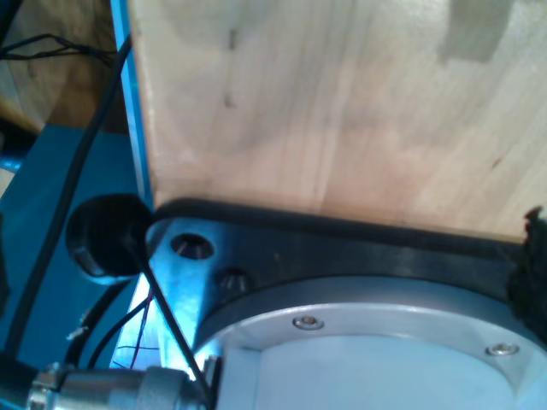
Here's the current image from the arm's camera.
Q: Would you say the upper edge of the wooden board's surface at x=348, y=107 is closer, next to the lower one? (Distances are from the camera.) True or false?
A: true
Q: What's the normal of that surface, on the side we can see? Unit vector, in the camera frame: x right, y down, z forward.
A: x=-0.09, y=0.73, z=-0.68
